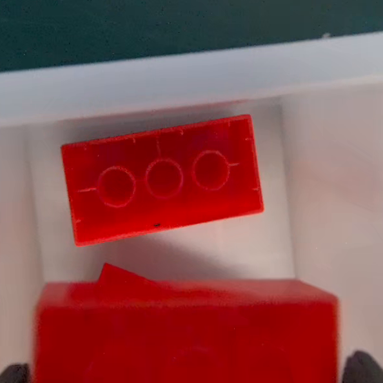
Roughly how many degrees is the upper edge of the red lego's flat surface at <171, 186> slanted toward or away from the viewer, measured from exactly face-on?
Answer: 7 degrees toward
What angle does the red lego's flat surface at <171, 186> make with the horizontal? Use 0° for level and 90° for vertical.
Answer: 0 degrees
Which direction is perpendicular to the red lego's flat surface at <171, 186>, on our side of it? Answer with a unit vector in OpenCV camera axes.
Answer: (0.12, 0.13, -0.98)
